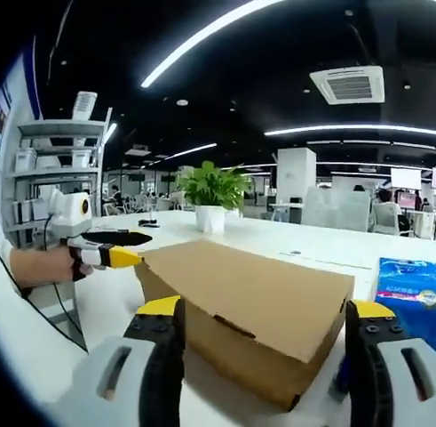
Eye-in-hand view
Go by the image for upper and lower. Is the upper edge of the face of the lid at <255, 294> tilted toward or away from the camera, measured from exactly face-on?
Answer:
Away
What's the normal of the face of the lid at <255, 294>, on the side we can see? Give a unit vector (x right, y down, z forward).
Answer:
(-0.01, -0.99, -0.14)
